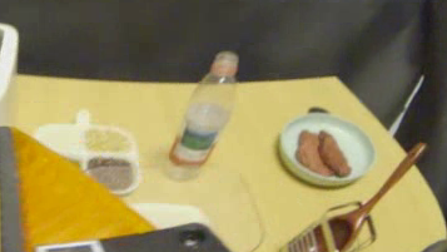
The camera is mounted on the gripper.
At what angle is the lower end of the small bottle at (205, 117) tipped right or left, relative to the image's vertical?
24° left
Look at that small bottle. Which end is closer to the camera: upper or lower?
upper
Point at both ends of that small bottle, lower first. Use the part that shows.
(173, 179) and (231, 52)
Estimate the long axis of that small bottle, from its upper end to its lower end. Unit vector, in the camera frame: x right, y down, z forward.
x=-0.32, y=0.81, z=0.49
